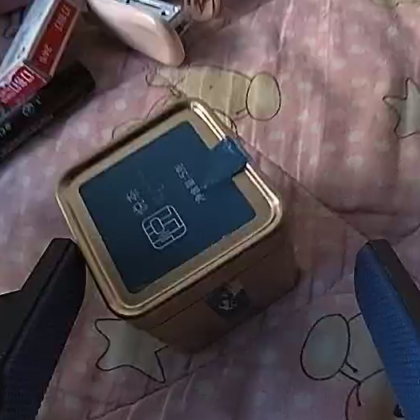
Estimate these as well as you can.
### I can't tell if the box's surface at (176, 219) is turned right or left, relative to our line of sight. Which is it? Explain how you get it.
Normal (right, down, forward): [-0.22, -0.40, -0.89]
Result: left

